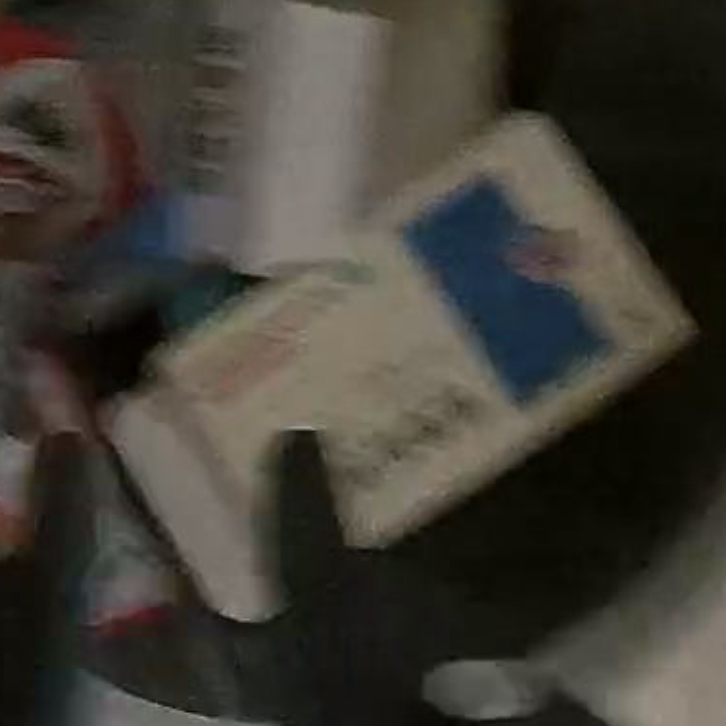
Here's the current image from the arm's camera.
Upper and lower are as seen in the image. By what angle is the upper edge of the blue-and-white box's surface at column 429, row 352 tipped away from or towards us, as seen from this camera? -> 11 deg towards
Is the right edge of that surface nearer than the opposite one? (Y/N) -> N
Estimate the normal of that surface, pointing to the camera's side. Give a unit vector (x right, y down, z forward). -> (0.26, 0.19, -0.95)
